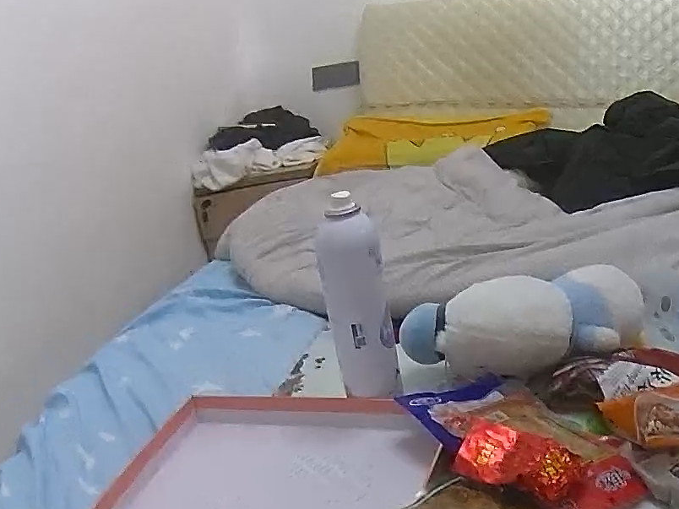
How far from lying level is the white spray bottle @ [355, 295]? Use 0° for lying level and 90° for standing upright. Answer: 86 degrees.
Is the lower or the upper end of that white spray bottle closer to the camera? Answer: Upper.
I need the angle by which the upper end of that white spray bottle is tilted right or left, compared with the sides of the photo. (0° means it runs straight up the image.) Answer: Left by 9 degrees.
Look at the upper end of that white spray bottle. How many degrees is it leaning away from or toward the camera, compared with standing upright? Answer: Away by 3 degrees.
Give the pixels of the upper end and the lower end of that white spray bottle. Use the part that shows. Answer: [340, 190] and [375, 400]
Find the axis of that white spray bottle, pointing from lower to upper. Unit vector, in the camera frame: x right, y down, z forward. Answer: x=-0.18, y=-0.95, z=-0.24
